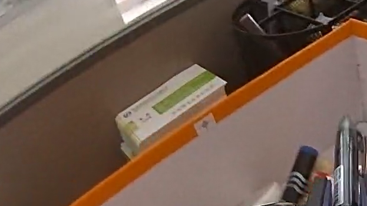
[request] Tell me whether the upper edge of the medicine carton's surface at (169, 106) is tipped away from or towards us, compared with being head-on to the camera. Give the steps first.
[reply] Normal (right, down, forward): (-0.31, -0.74, -0.59)
Result: away
